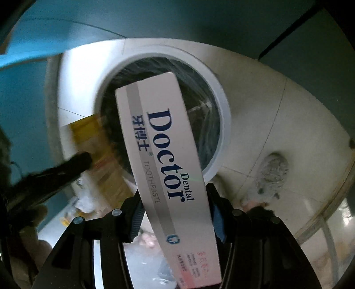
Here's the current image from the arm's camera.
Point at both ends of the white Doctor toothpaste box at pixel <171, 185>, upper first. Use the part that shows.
<145, 76> and <203, 288>
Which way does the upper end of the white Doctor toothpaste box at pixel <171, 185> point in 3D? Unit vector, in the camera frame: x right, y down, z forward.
x=-0.23, y=-0.97, z=-0.07
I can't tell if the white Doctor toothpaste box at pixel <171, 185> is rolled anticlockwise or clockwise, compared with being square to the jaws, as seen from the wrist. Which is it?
anticlockwise
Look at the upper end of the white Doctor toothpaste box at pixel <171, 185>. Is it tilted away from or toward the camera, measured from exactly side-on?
toward
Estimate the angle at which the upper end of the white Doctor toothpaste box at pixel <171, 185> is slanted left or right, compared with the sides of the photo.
left by 15 degrees
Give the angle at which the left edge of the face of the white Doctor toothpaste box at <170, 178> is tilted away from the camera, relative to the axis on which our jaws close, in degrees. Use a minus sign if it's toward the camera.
2
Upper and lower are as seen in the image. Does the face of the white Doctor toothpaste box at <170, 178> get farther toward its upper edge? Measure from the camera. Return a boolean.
false
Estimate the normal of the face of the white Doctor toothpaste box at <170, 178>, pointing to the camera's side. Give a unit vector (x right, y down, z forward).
x=-0.04, y=0.09, z=-1.00
